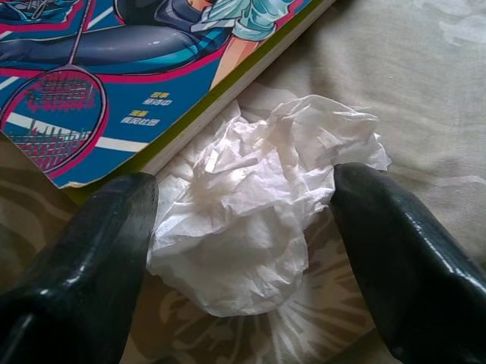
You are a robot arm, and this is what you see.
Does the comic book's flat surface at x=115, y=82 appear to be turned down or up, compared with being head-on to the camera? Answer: Up.
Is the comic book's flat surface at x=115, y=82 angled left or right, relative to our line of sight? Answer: Left.
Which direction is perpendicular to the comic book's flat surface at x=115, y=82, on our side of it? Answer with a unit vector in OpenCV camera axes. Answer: (-0.09, -0.45, -0.89)
